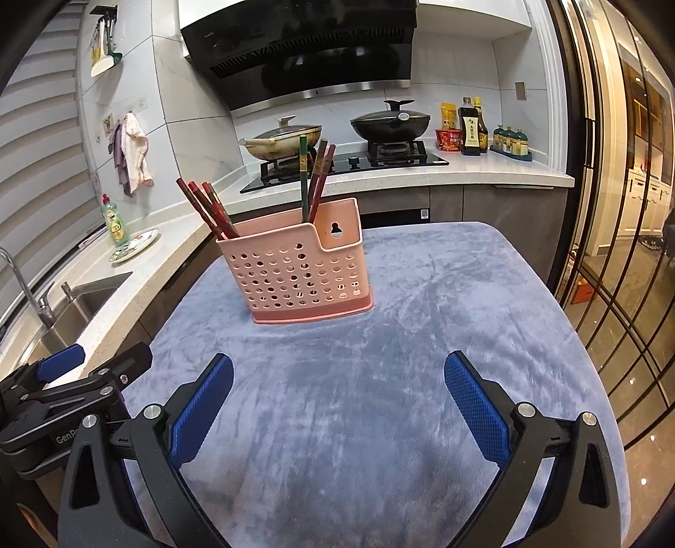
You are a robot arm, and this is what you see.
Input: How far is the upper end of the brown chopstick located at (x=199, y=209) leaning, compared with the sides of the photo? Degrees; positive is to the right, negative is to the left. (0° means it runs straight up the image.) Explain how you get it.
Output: Ends: upper (x=177, y=178); lower (x=222, y=239)
Result: -36
